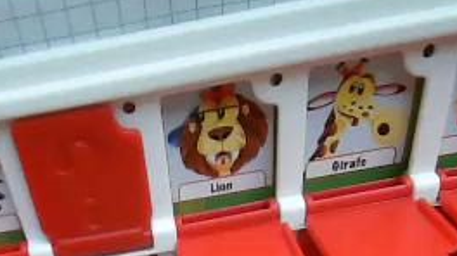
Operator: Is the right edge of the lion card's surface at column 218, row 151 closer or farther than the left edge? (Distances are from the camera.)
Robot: Farther.
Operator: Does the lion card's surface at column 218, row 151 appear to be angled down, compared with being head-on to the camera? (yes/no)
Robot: Yes.
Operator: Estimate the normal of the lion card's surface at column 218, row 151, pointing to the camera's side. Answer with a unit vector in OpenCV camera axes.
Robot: x=0.17, y=0.45, z=-0.88
